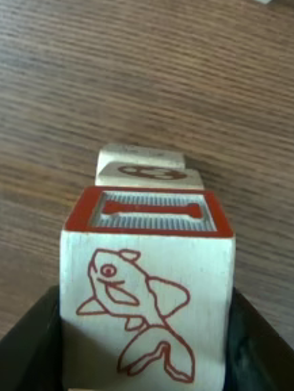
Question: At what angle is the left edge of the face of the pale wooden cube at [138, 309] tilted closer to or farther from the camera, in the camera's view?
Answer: 1 degree closer

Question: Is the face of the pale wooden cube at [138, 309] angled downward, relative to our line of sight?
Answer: Yes

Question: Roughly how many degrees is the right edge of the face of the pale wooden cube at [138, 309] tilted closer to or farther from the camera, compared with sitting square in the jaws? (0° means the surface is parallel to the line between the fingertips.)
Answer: 2 degrees farther

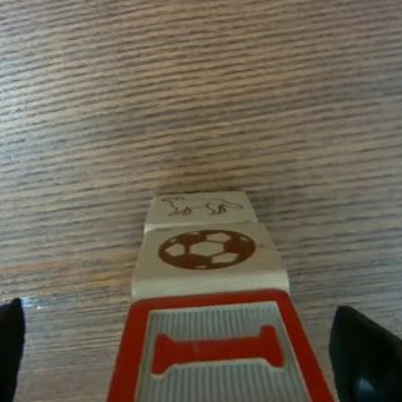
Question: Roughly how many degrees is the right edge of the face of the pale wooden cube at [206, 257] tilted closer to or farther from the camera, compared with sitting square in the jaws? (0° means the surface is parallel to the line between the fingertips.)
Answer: 4 degrees closer

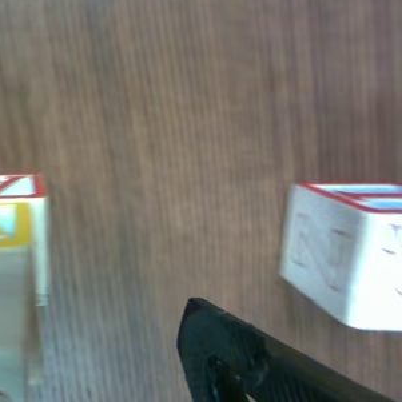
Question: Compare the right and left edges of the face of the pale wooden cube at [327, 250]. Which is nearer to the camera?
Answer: Right

